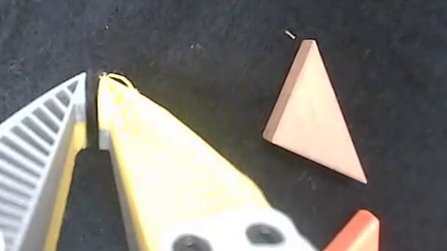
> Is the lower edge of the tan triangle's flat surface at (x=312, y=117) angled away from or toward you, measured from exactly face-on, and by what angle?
15 deg away from me
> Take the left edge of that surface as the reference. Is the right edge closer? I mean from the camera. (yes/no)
No
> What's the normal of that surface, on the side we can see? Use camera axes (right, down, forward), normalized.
(0.38, 0.24, -0.89)
